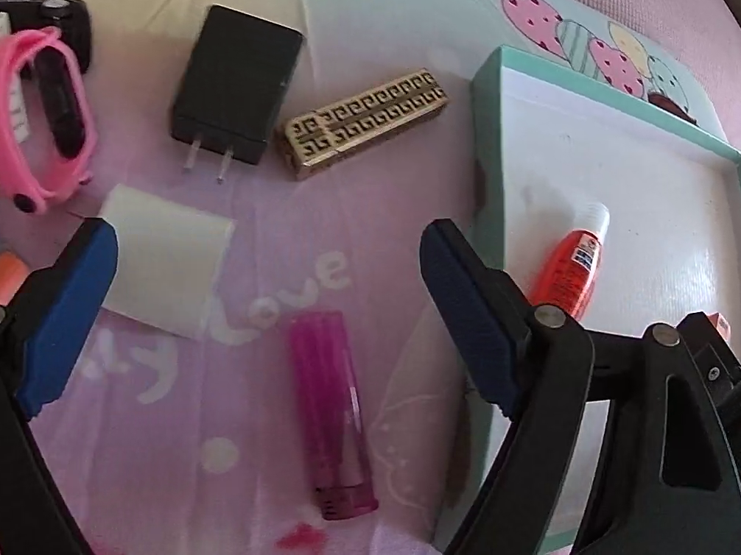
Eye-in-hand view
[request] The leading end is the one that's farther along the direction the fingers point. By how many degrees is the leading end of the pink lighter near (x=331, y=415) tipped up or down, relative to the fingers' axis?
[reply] up by 44 deg
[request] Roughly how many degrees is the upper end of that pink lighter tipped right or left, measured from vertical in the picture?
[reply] left by 10 deg
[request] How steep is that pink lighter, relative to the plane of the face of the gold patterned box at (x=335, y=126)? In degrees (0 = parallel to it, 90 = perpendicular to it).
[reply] 1 deg
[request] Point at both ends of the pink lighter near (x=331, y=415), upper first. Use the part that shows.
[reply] (x=313, y=309) and (x=348, y=519)
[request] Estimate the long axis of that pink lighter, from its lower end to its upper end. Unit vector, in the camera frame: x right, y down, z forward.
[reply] (-0.22, -0.97, 0.11)
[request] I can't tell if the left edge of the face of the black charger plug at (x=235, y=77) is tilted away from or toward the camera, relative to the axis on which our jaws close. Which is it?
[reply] toward the camera
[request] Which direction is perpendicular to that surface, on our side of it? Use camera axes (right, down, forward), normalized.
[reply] (0.37, -0.05, -0.93)
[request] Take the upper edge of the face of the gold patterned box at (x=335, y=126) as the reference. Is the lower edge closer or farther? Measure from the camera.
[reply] closer
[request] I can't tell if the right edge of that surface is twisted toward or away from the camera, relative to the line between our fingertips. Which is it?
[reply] away from the camera
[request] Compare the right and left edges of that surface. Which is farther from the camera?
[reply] the right edge
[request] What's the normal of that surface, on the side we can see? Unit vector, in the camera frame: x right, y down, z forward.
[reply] (0.38, -0.17, -0.91)
